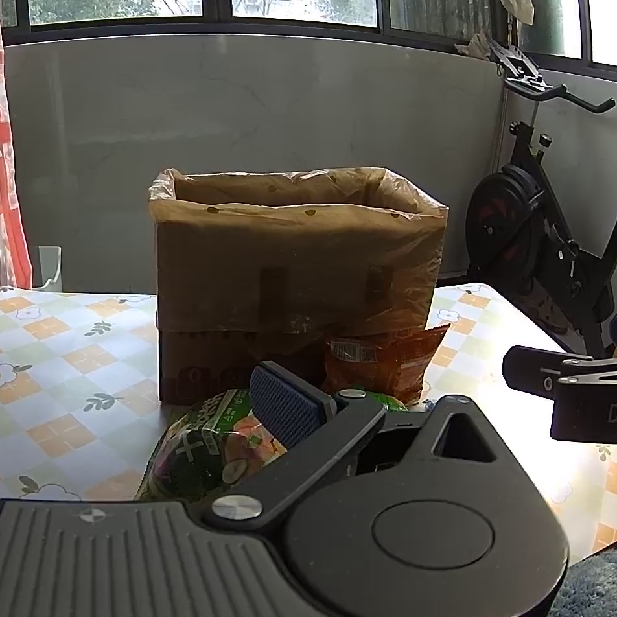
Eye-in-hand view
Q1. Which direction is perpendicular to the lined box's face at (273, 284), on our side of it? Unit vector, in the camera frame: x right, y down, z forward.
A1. [0.19, 0.48, -0.85]

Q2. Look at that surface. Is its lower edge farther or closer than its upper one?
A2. farther

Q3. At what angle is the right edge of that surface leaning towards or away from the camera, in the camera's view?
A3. away by 8 deg

